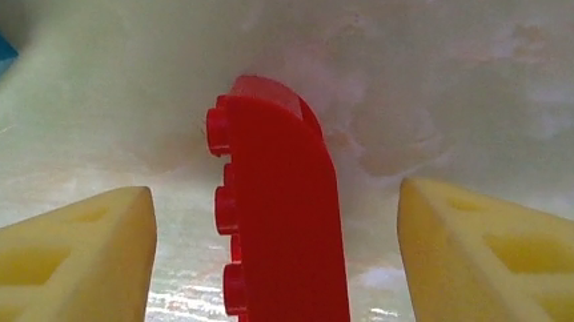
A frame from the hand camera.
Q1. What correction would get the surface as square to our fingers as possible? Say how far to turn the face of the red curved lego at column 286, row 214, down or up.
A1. turn it 28 deg down

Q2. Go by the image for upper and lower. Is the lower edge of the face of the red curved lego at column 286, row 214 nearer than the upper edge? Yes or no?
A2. no

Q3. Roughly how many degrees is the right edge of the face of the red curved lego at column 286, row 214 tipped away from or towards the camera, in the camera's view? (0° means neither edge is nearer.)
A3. 1 deg towards the camera

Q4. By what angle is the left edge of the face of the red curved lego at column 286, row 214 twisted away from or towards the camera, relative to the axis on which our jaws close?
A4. 3 deg away from the camera

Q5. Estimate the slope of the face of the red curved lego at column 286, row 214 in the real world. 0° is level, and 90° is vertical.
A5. 3 deg

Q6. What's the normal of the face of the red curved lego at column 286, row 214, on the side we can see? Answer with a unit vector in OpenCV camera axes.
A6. [-0.02, 0.25, -0.97]

